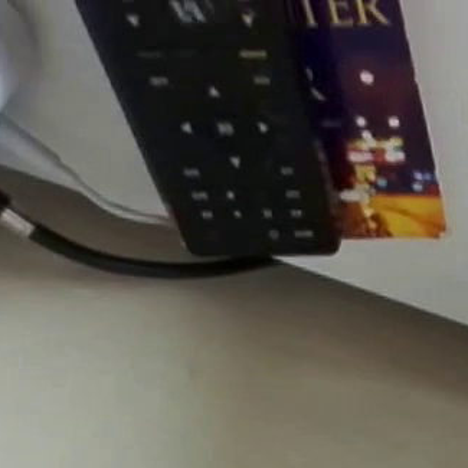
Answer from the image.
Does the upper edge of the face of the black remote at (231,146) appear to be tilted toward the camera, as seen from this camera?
Yep
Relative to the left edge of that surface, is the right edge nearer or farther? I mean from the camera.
Nearer
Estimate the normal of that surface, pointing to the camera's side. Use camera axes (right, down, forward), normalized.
x=-0.14, y=0.54, z=-0.83
